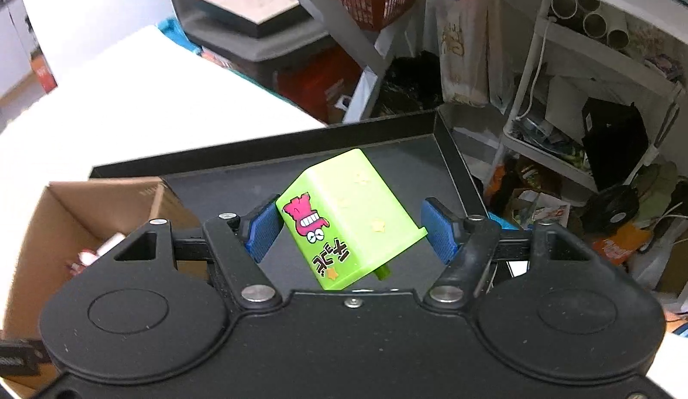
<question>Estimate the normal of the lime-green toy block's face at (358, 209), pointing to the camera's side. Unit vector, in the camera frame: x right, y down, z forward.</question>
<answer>[0.16, -0.48, -0.86]</answer>
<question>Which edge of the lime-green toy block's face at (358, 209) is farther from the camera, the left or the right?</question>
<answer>Right</answer>
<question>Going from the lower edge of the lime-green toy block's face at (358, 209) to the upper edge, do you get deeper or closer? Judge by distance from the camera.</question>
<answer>Deeper</answer>
